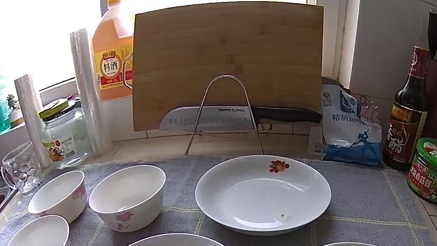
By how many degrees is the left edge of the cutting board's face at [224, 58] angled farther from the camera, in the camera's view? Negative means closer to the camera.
6

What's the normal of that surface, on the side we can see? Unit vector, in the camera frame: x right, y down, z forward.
x=-0.12, y=0.03, z=-0.99

